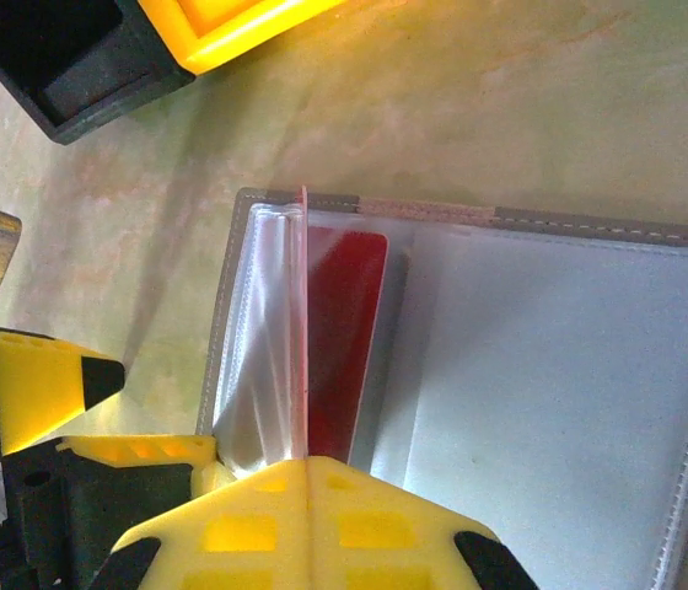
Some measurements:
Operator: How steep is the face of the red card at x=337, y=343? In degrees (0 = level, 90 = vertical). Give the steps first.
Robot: Normal (right, down, forward): x=-0.57, y=-0.13, z=-0.81
Up: x=-0.59, y=-0.09, z=-0.80
Result: 3°
